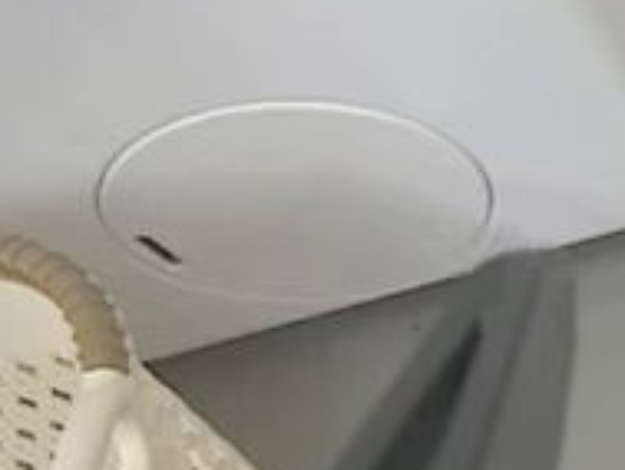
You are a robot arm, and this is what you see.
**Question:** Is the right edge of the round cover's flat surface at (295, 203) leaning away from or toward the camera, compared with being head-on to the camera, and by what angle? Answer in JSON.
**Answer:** {"direction": "toward", "degrees": 3}

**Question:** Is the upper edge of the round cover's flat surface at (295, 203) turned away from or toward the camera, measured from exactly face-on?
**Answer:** Toward.

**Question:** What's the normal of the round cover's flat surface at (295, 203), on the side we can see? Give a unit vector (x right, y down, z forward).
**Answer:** [-0.02, 0.86, -0.51]

